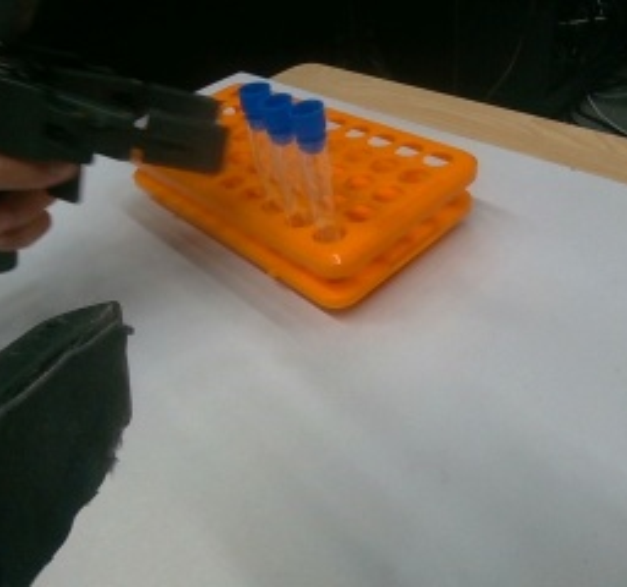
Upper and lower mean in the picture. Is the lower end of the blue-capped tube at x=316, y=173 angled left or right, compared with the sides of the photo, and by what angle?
right by 10°

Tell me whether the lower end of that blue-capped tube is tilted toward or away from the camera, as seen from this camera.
away

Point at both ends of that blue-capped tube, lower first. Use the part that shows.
x=329, y=241 and x=303, y=100

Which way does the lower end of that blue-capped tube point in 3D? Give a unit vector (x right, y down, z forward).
[0.16, 0.69, 0.71]

